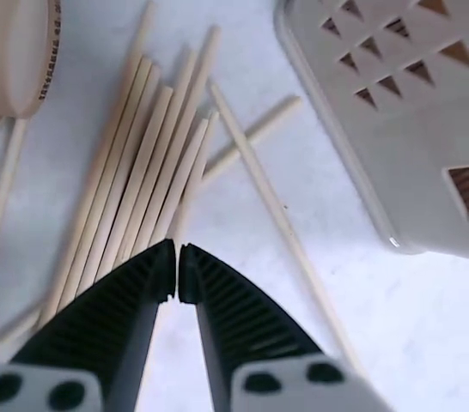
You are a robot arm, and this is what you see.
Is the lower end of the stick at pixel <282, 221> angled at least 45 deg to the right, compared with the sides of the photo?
no
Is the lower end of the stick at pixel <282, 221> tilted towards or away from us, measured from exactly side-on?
away from us
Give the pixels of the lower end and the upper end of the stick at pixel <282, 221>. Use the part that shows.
<361, 375> and <211, 84>
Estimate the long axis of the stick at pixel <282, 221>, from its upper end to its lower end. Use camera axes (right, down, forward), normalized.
[0.46, 0.88, 0.12]
